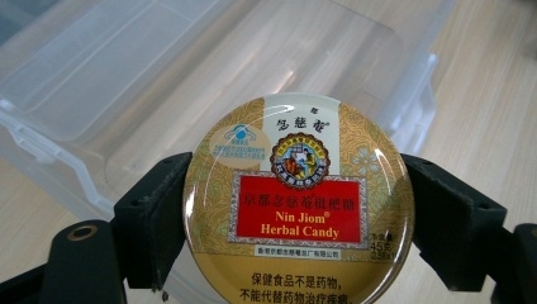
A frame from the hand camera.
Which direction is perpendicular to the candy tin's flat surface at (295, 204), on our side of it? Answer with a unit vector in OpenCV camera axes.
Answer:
x=-0.01, y=-0.21, z=-0.98
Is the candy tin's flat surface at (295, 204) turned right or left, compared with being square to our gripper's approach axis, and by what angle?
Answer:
1° left
